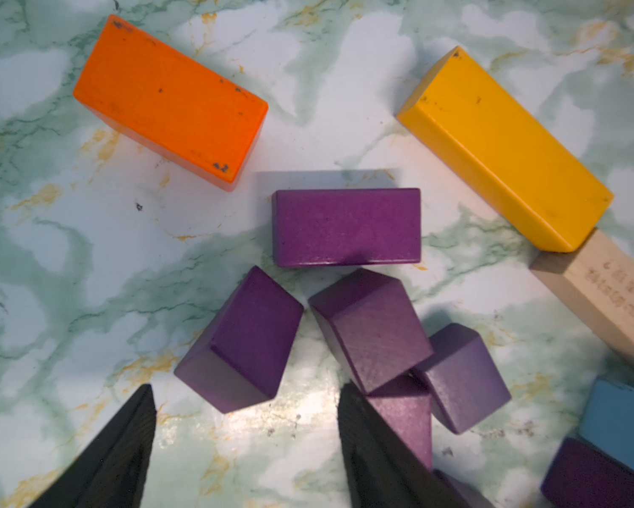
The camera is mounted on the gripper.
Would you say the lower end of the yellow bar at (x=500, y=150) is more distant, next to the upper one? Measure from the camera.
yep

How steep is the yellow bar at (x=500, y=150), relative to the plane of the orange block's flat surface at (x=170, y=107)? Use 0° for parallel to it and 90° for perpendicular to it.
0 degrees

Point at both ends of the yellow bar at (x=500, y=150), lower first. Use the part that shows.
(x=590, y=243) and (x=425, y=73)

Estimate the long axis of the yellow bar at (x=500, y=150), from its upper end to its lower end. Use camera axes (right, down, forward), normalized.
x=0.71, y=0.64, z=0.29

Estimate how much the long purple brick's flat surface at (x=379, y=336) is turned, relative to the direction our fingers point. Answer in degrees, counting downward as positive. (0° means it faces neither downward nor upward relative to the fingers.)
-27

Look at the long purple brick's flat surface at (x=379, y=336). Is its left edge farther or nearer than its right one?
nearer

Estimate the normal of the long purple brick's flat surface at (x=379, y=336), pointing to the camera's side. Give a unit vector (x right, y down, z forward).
x=0.31, y=0.05, z=-0.95

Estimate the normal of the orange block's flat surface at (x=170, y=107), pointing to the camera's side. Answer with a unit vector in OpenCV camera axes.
x=0.30, y=0.11, z=-0.95

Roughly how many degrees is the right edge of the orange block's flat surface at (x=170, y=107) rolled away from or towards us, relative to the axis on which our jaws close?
3 degrees away

